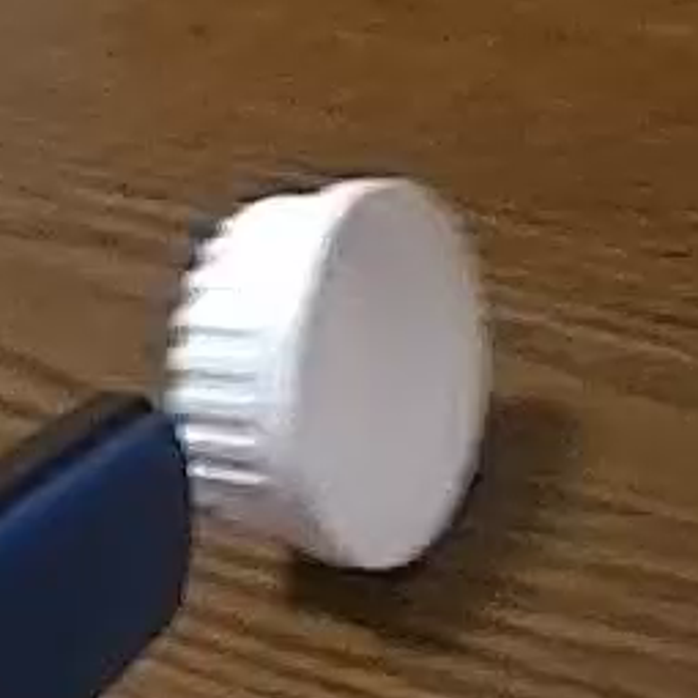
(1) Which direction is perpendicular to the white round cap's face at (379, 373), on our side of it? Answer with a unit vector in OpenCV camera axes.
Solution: (0.83, 0.06, -0.55)
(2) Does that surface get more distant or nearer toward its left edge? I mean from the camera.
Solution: Nearer.
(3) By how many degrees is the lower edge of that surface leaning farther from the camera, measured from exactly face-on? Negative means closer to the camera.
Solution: 7
